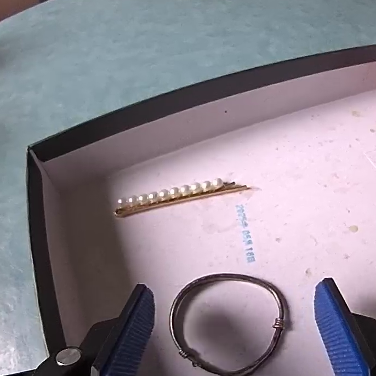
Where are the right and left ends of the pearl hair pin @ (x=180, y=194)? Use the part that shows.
(x=247, y=181) and (x=113, y=208)
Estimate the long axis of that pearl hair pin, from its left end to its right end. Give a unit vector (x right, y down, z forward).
[0.98, -0.20, 0.01]
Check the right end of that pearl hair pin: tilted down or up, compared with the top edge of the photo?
up
